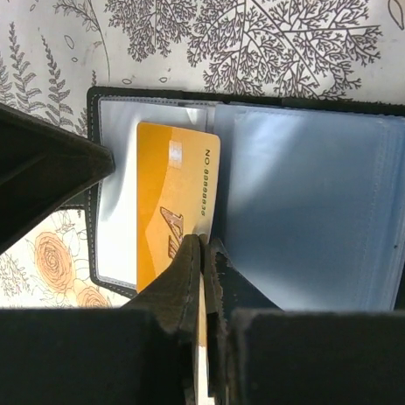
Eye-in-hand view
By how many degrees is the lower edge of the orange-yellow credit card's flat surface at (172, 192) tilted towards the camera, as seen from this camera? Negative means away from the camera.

-11

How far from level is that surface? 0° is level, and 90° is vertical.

9°

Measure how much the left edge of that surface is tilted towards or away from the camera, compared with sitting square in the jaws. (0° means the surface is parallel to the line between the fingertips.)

41° away

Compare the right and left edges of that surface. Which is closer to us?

right

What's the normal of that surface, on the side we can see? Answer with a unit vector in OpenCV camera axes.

x=-0.67, y=0.15, z=-0.72

